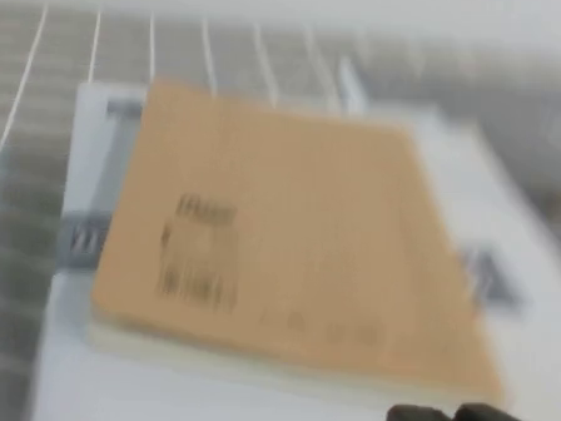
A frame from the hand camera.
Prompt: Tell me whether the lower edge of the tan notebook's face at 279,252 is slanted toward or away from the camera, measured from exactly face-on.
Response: toward

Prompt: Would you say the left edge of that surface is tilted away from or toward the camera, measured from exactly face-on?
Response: toward

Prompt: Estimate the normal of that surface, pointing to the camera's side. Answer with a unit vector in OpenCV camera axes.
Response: [0.26, -0.84, -0.48]

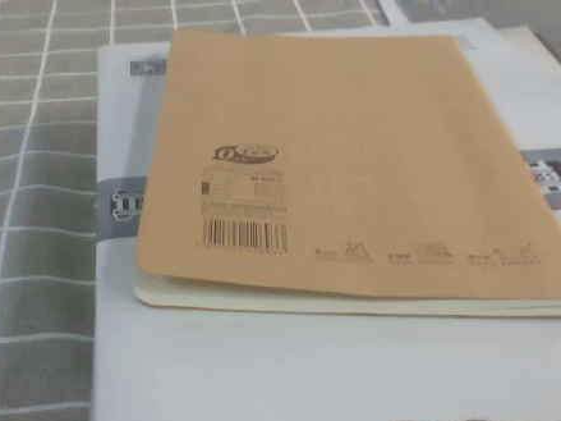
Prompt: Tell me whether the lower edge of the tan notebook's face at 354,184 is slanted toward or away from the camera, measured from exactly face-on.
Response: toward

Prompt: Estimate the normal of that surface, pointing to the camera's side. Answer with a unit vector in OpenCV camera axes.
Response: [0.10, -0.84, -0.54]

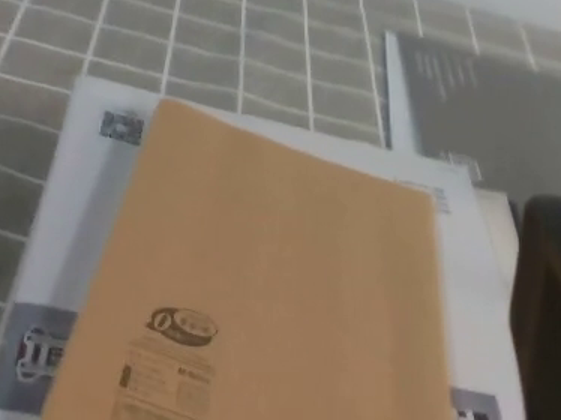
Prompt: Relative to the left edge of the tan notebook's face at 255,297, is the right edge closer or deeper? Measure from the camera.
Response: deeper

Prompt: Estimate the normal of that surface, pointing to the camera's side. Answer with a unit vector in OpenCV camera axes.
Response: [0.36, -0.69, -0.63]

